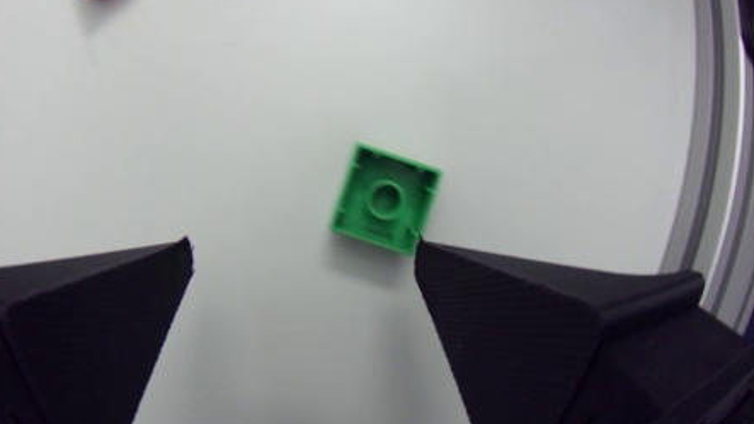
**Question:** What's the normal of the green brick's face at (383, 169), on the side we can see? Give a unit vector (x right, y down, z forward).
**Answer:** [0.05, 0.16, -0.99]

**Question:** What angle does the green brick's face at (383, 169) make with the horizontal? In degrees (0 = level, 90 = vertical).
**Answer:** 1°

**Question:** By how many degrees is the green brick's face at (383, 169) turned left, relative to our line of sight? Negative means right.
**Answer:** -4

